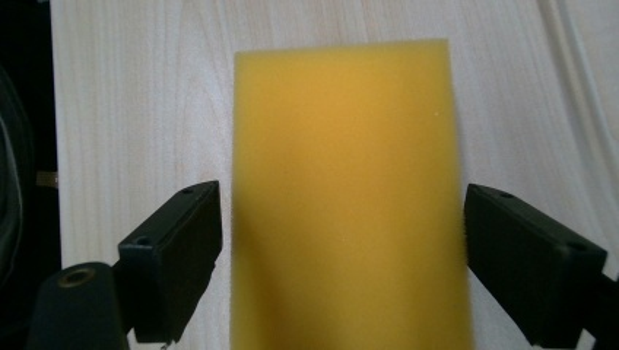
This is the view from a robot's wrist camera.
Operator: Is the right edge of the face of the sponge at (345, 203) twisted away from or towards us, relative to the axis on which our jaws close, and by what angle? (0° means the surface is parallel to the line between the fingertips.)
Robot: 6 degrees towards us
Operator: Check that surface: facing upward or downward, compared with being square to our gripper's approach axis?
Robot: Upward
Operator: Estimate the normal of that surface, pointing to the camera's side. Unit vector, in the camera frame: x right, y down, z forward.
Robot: x=-0.09, y=-0.15, z=-0.98
